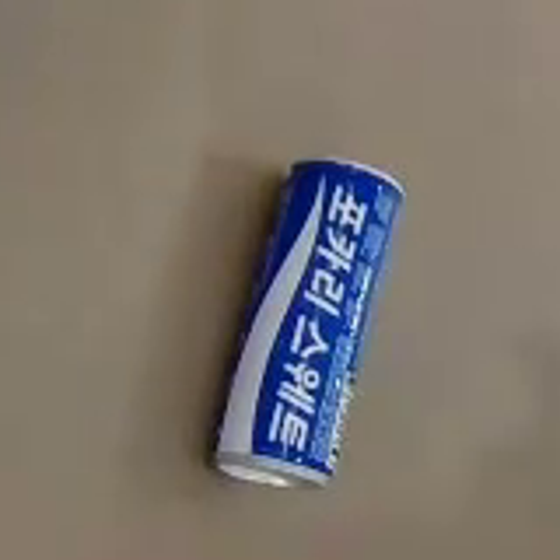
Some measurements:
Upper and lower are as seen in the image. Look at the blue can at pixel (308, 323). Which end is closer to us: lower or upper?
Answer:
the lower end
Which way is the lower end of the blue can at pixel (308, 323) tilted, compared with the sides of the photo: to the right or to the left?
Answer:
to the left
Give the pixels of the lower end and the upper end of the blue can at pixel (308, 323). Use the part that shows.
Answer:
(270, 486) and (352, 162)
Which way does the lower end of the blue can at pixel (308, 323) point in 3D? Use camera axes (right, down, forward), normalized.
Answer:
x=-0.24, y=0.93, z=-0.27
